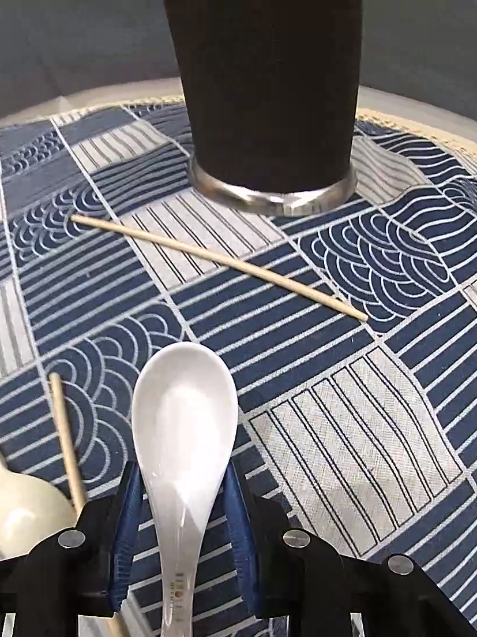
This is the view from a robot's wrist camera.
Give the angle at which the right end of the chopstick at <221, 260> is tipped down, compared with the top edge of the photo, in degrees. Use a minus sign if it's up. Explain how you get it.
Ends: right <367, 319>; left <70, 217>
Result: 19

